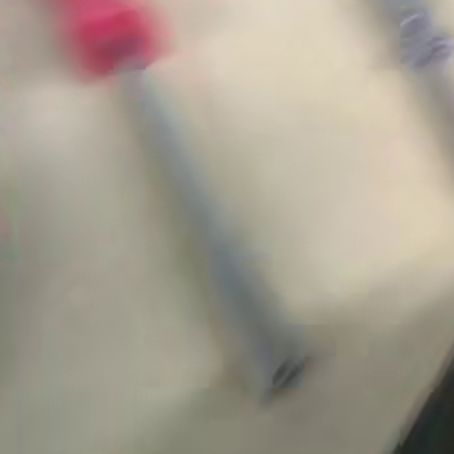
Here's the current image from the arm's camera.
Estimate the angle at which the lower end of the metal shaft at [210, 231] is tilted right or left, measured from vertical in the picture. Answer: 26° right.
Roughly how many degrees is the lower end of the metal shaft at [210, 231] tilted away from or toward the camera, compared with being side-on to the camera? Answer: 35° toward the camera.
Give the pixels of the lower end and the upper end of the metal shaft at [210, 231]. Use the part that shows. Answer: [288, 388] and [128, 63]
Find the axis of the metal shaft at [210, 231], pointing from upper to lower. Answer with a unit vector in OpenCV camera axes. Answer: [0.36, 0.75, -0.55]
